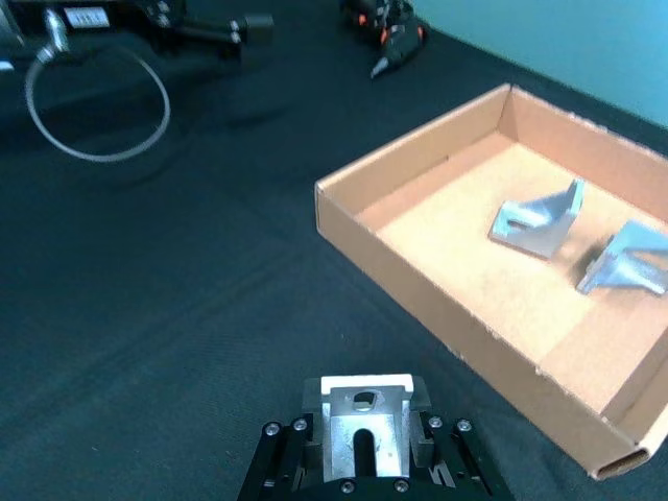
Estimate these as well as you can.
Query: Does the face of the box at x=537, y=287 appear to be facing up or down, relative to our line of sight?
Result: Up
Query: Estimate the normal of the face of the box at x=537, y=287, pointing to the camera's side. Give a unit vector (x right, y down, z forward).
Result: x=0.02, y=-0.65, z=-0.76
